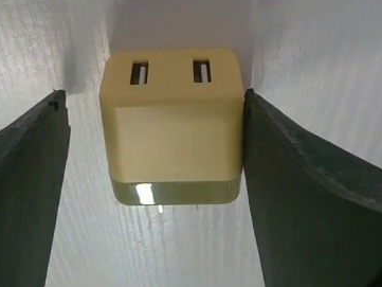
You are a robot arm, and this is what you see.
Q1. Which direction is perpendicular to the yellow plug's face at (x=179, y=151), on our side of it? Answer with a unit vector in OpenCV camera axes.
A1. x=0.02, y=0.64, z=-0.77

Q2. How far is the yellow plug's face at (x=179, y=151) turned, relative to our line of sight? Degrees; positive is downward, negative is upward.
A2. 41

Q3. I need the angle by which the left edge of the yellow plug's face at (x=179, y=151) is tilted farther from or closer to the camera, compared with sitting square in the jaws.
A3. farther by 2 degrees

